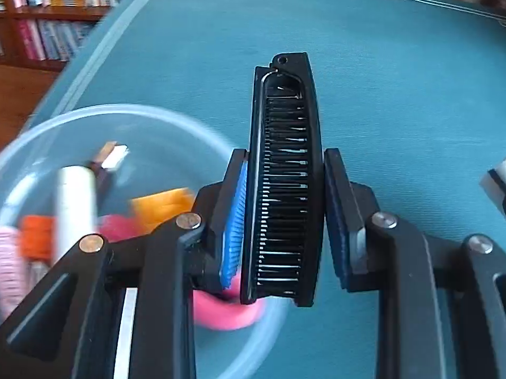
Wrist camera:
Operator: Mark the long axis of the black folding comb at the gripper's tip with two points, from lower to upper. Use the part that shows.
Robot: (281, 306) and (286, 51)
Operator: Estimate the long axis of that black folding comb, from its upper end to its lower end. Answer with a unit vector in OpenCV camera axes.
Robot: (-0.06, 0.96, -0.26)
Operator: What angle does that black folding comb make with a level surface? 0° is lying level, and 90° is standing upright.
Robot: 15 degrees.
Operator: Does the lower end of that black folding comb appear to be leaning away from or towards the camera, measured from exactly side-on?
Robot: Towards.
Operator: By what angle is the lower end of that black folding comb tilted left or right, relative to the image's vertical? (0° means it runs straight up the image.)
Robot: 1 degree left.
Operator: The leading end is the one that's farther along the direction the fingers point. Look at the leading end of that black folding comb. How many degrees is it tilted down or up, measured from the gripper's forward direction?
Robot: 40 degrees up.
